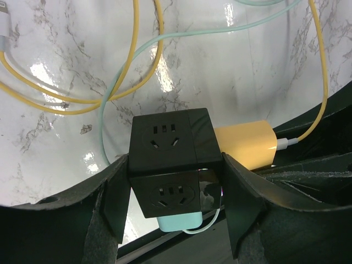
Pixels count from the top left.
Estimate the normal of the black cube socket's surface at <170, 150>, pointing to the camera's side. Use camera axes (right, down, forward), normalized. x=-0.08, y=-0.73, z=-0.68
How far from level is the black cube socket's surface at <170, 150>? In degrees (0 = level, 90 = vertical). 70°.
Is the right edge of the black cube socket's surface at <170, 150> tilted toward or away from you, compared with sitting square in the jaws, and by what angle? 4° toward.
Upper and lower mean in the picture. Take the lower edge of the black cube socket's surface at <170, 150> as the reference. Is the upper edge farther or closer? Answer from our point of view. Farther.
